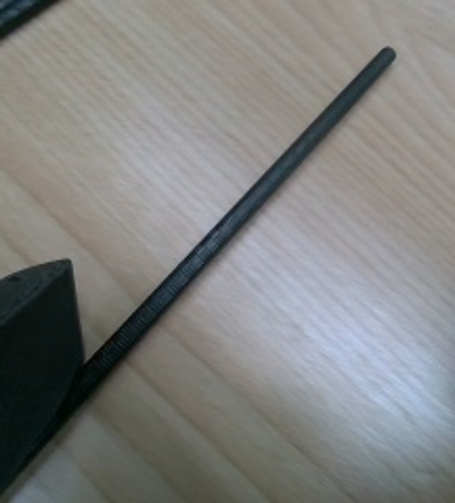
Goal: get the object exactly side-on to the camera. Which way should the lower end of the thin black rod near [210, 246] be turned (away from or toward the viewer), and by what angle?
turn it away from the viewer by 17°

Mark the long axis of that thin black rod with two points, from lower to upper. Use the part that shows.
[17, 457] and [391, 50]

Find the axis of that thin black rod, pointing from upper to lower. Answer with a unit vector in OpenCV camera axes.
[-0.65, 0.72, -0.23]

